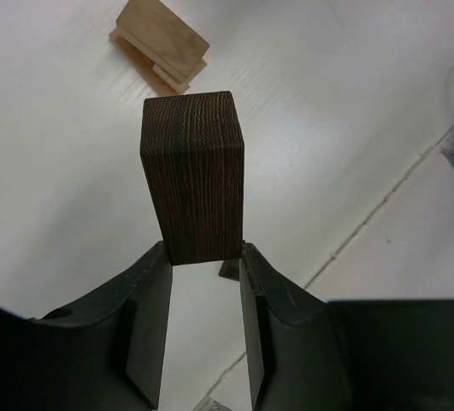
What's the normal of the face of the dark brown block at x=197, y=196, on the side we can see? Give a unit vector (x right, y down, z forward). (0.07, 0.76, -0.65)
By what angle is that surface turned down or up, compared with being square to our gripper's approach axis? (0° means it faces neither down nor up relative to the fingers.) 0 degrees
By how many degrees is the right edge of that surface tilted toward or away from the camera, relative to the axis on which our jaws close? away from the camera by 3 degrees
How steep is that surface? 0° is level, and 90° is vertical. 37 degrees
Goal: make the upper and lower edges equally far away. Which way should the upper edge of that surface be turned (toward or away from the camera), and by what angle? turn it away from the camera by 48 degrees
